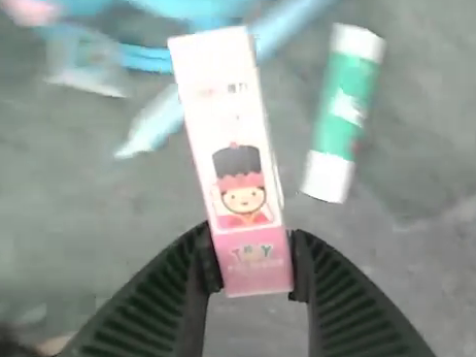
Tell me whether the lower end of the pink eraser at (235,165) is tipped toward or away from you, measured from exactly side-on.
Away.
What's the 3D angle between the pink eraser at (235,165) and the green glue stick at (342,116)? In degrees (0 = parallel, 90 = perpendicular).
25°.
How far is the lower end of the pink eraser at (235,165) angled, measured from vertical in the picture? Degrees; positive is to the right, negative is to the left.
13
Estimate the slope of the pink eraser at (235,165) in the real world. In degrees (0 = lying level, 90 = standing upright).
9°.
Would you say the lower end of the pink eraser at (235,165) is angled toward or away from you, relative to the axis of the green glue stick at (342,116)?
Away.
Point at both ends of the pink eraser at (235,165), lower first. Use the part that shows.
(264,296) and (204,31)
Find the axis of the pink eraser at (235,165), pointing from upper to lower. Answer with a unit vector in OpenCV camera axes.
[0.21, 0.92, 0.34]
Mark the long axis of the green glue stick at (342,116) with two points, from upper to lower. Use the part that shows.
(364,27) and (322,200)
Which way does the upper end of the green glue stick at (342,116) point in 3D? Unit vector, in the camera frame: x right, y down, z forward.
[0.20, -0.96, -0.19]
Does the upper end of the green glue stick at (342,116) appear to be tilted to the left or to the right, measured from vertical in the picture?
Right.
